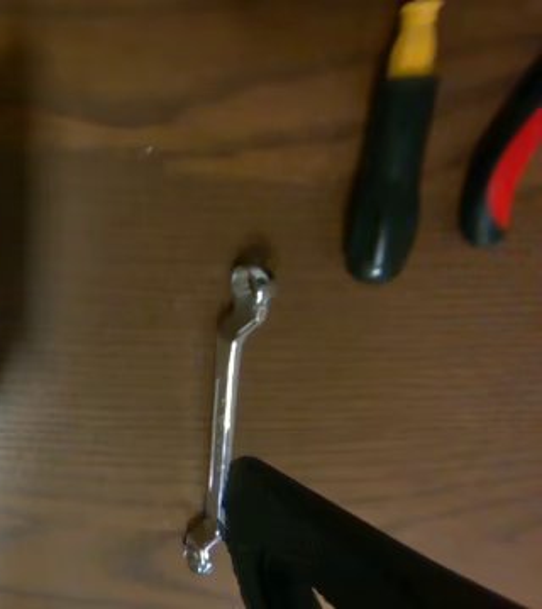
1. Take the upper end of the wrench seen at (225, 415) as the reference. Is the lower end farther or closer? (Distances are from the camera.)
Farther.
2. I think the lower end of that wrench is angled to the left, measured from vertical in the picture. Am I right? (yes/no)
Yes.
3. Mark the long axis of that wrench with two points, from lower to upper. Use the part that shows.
(201, 575) and (246, 265)
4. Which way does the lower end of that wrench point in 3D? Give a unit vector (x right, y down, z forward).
x=-0.14, y=0.91, z=0.38
